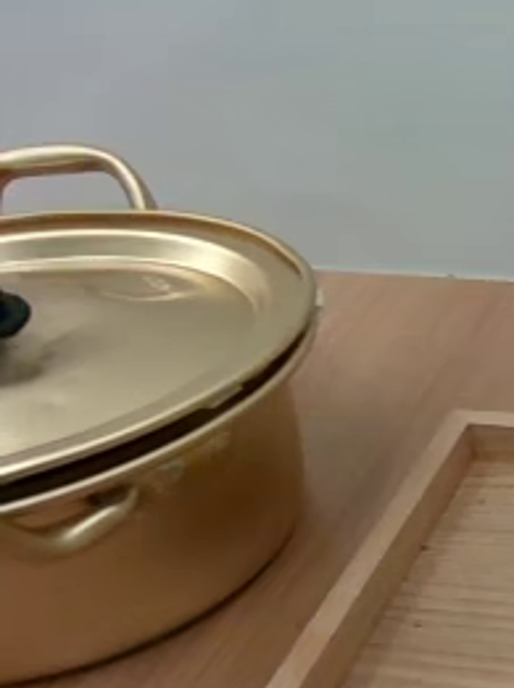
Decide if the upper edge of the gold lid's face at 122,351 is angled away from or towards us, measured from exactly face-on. Away.
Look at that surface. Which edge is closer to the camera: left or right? Right.
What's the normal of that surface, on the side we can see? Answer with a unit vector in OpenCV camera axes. [-0.16, -0.89, -0.44]
